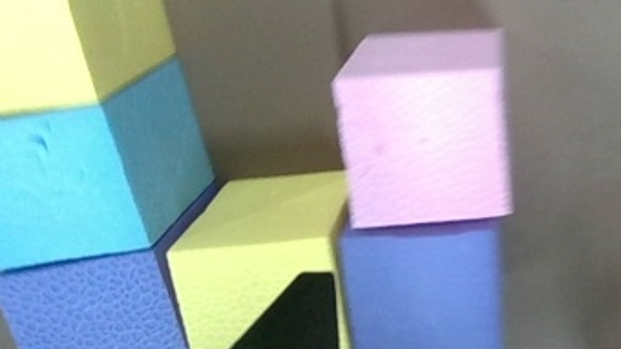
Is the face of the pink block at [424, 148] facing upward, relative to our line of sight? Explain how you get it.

Normal (right, down, forward): (-0.12, 0.42, -0.90)
Result: no

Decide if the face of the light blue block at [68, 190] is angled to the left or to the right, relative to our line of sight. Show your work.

Normal (right, down, forward): (-0.19, 0.38, -0.91)
Result: to the left

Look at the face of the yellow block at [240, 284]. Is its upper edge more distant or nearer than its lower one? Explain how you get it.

Normal (right, down, forward): (-0.28, 0.36, -0.89)
Result: nearer

